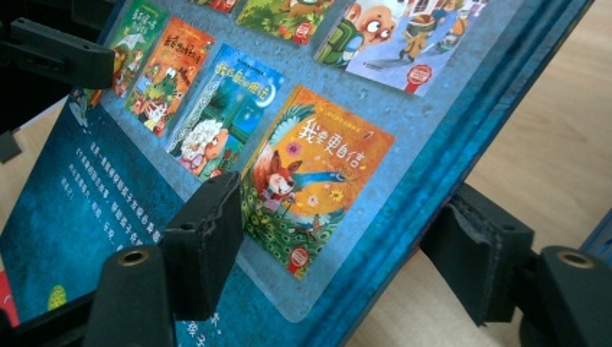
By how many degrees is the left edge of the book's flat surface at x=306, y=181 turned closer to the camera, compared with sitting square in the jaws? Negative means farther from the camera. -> -29
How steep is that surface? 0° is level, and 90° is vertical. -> 28°.
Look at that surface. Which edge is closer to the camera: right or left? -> Right.
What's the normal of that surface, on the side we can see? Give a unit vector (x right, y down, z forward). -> x=-0.47, y=-0.16, z=-0.87
